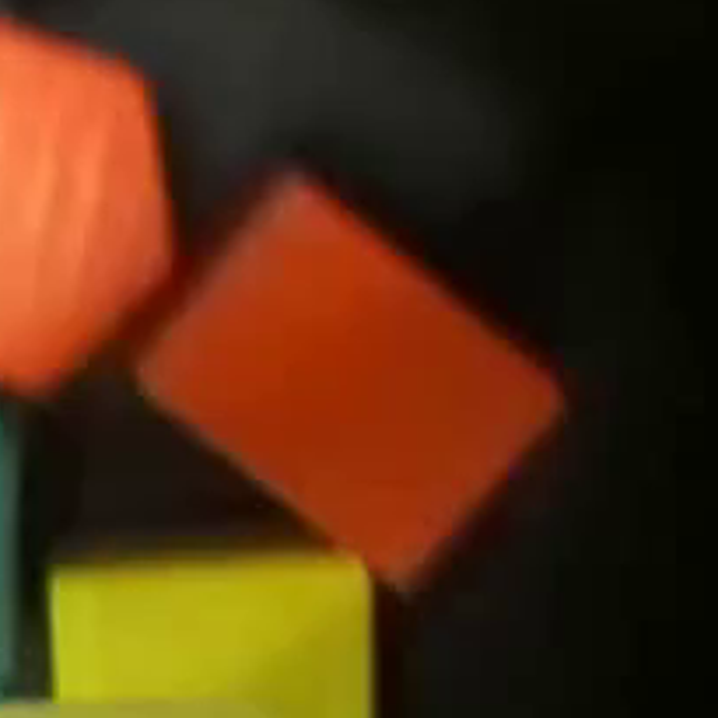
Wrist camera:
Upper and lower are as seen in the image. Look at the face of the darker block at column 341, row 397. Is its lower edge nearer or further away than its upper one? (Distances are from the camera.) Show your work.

Normal (right, down, forward): [0.10, 0.22, -0.97]
Result: further away

